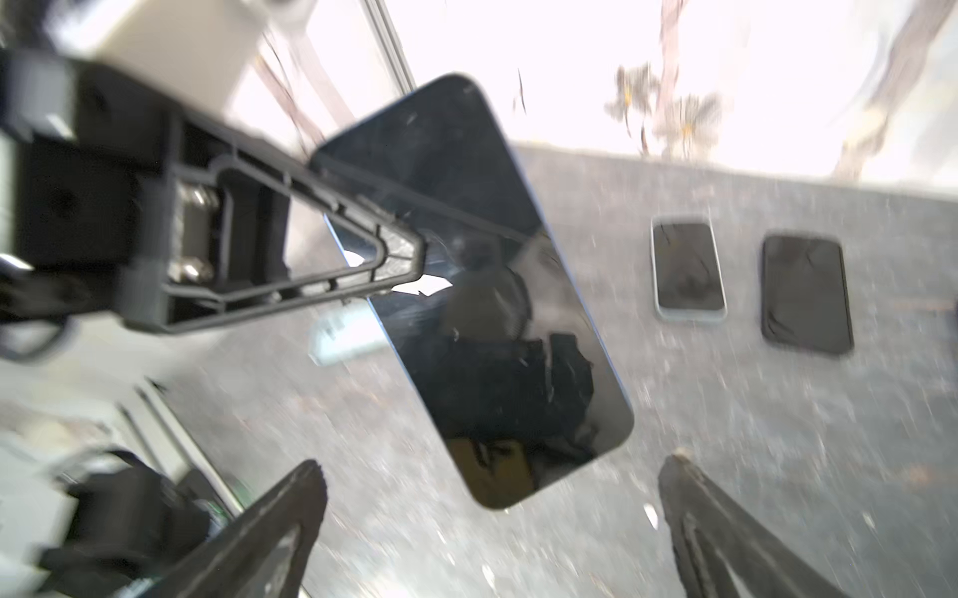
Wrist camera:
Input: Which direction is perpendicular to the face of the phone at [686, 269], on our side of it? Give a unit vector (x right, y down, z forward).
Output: [-0.29, -0.56, -0.78]
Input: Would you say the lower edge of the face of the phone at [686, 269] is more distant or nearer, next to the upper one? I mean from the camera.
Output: Nearer
